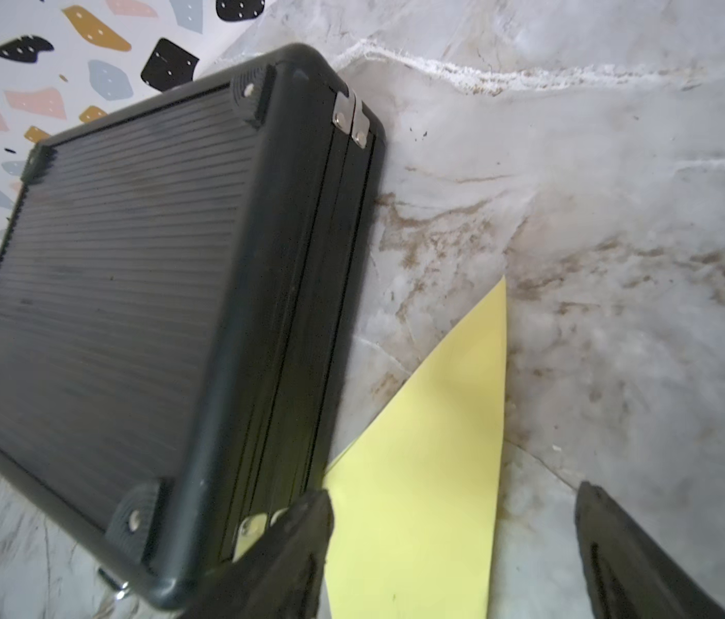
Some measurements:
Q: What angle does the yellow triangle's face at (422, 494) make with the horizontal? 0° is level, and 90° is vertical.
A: 1 deg
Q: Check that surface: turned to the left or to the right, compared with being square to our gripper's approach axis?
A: left
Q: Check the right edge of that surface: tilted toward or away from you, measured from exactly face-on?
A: toward
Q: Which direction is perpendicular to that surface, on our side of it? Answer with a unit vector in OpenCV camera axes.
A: x=-0.63, y=-0.20, z=-0.75
